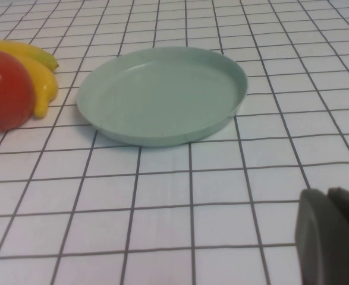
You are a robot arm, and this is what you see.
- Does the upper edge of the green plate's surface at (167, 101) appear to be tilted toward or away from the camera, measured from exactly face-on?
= away
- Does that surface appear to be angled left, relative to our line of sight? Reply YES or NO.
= YES
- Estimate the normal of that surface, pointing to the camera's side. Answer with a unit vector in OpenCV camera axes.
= [-0.08, -0.76, -0.64]
